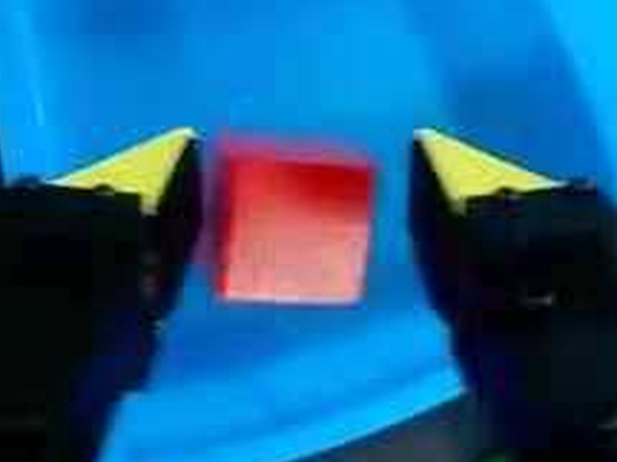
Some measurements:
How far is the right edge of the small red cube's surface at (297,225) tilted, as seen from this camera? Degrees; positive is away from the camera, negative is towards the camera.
8
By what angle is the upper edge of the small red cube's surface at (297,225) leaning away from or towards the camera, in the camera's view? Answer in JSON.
{"direction": "towards", "degrees": 21}
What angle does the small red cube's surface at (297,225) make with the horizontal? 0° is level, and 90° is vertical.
25°
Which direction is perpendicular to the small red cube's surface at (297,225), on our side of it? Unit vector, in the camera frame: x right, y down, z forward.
(0.14, 0.36, -0.92)
